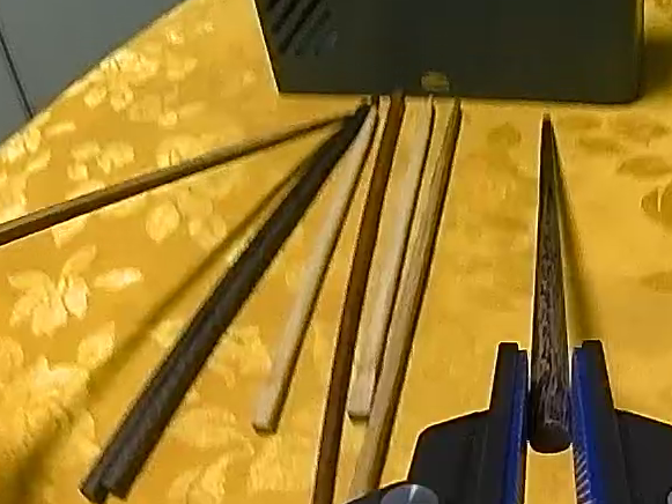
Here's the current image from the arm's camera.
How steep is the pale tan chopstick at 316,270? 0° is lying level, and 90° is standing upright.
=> 1°
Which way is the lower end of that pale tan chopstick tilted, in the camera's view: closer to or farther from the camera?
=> closer
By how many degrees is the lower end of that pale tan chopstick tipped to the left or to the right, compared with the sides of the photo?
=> 19° left
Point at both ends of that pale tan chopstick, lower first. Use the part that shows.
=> 262,433 and 376,108
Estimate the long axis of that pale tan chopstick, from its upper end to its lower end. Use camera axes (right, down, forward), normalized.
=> x=-0.23, y=0.65, z=-0.72
